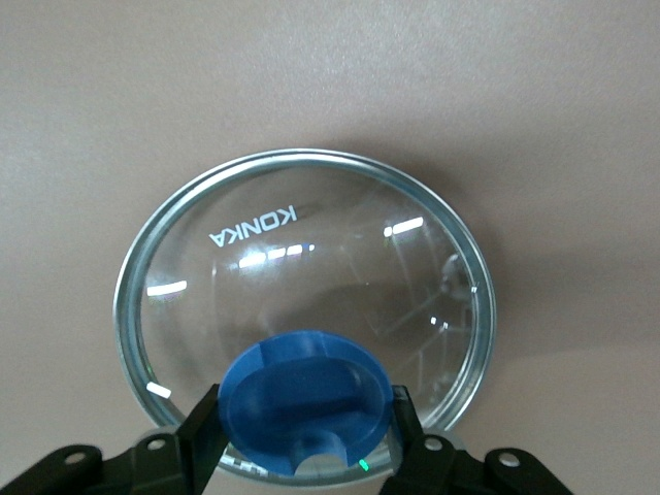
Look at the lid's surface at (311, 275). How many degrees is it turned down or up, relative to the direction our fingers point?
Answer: Down by 14°
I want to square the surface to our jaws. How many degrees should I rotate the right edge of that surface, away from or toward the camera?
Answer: Turn it away from the camera by 6°
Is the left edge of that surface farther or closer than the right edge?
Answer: Farther
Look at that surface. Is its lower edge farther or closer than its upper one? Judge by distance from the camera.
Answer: Farther
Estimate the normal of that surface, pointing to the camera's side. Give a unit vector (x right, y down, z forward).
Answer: [-0.10, 0.31, -0.94]
